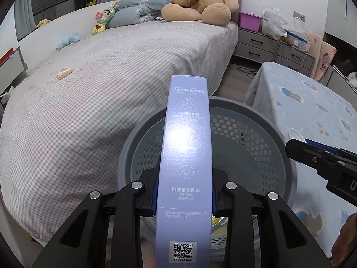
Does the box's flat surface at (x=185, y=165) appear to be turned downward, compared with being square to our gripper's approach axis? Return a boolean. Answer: False
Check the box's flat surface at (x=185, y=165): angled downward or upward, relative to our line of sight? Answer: Upward.
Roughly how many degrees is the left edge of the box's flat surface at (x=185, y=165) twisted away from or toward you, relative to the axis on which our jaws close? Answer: 2 degrees toward me.
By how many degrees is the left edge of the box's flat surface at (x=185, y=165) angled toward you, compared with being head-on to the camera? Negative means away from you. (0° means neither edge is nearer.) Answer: 4
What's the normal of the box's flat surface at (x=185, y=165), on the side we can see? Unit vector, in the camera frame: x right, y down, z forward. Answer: x=0.02, y=-0.44, z=-0.90
